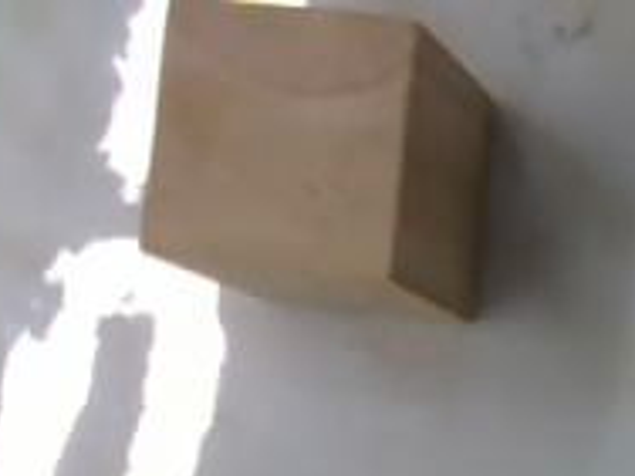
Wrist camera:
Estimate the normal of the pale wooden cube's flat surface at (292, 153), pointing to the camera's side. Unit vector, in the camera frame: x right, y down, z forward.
x=-0.38, y=-0.17, z=-0.91
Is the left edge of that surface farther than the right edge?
Yep
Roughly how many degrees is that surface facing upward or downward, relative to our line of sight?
14 deg upward
